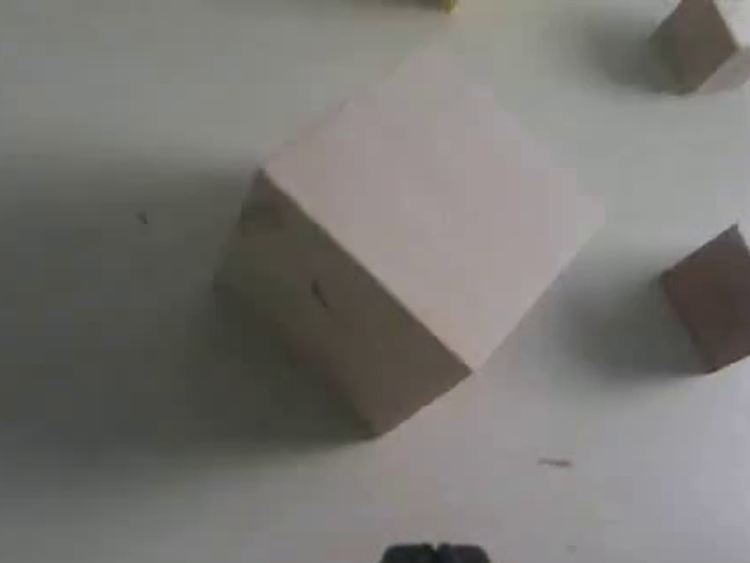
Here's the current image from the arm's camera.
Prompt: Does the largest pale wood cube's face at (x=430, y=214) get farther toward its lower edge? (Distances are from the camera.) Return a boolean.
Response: false

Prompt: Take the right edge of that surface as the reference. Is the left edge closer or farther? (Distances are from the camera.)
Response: closer

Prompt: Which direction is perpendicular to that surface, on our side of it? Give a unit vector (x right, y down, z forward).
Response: [0.33, -0.42, -0.84]

